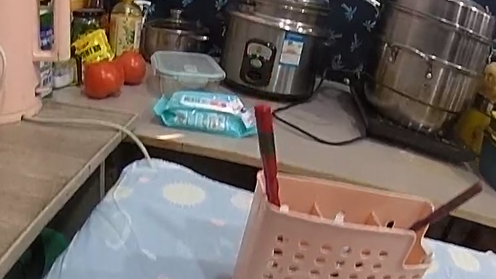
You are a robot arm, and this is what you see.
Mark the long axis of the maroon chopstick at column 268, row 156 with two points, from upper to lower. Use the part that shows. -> column 262, row 104 and column 274, row 207
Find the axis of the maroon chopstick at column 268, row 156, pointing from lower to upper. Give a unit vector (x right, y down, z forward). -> [-0.13, -0.87, -0.47]
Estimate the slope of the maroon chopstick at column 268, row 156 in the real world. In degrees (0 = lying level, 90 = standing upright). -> 71 degrees.
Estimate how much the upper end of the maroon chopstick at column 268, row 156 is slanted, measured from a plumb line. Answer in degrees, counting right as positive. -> -18
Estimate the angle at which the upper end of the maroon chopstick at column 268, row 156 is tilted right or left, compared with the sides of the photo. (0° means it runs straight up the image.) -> 7 degrees left.
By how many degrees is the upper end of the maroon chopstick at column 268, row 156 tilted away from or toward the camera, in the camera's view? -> 32 degrees toward the camera.
